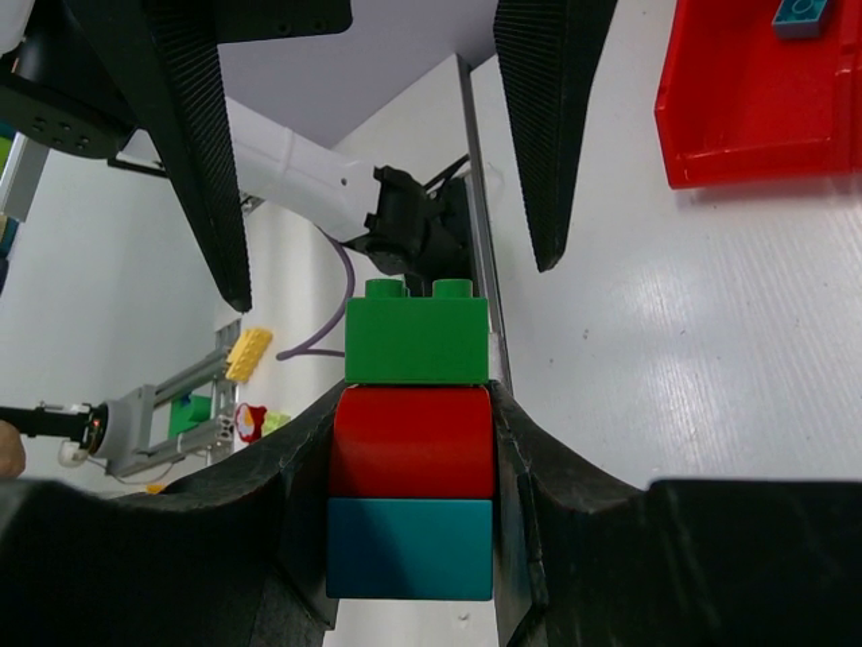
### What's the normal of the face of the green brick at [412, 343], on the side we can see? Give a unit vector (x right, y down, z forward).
[-0.03, -0.07, -1.00]

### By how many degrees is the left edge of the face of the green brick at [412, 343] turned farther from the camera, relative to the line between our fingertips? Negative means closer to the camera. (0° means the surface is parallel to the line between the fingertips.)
0

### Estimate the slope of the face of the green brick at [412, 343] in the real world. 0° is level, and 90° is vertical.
42°

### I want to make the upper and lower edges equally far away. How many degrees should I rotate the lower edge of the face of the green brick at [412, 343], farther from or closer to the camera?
turn it farther from the camera by 2°

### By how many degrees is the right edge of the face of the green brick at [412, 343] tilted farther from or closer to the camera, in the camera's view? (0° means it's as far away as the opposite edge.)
closer by 4°

